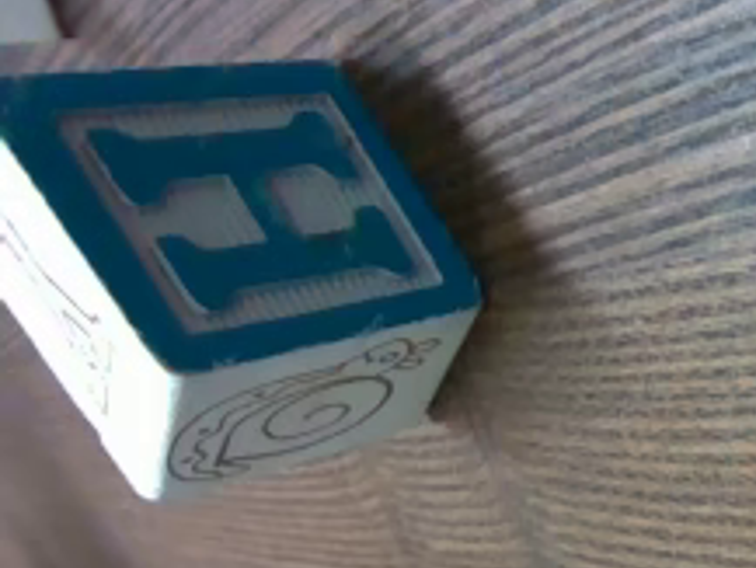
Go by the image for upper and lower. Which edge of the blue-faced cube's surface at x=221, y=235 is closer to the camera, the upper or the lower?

the lower edge

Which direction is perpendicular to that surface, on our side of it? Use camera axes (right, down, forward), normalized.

(0.19, -0.50, -0.85)

